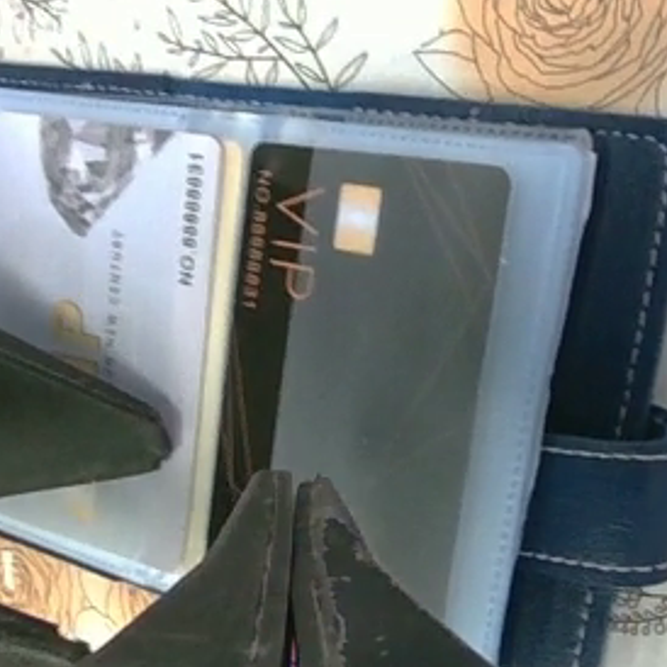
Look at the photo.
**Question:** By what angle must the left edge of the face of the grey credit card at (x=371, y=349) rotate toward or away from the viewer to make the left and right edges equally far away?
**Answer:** Turn it 33 deg toward the viewer

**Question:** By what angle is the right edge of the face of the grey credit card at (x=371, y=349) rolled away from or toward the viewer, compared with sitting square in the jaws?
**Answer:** 36 deg toward

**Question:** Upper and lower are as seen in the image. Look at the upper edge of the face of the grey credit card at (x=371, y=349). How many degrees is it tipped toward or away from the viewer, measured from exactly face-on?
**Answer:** 5 deg toward

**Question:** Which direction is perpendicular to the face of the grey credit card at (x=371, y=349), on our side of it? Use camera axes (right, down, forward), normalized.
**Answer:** x=-0.57, y=0.06, z=-0.82

